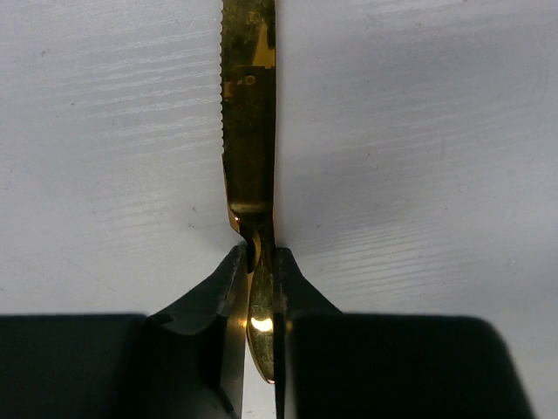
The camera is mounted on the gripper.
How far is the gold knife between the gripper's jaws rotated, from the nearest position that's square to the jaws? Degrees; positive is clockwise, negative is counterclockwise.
-2
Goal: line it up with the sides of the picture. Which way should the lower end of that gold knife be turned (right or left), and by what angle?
turn it left by 3 degrees
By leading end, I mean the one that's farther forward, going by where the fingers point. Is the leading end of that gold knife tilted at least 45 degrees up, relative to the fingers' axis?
yes
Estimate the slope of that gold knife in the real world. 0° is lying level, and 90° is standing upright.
3 degrees
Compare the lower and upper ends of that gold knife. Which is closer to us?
upper
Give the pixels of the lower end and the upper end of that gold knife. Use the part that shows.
(264, 382) and (241, 0)
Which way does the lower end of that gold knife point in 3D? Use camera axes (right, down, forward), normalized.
[0.02, 0.90, 0.44]
